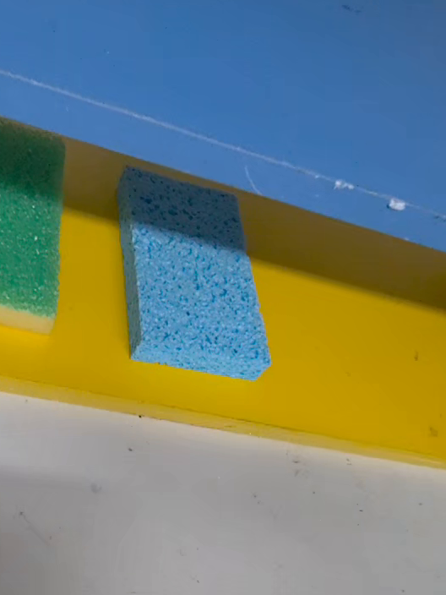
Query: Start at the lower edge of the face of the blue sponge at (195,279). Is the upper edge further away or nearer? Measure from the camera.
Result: Further away
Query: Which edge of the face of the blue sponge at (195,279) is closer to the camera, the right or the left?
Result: The left edge
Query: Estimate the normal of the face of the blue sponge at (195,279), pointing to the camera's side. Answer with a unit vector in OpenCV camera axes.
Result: (0.47, -0.61, -0.63)
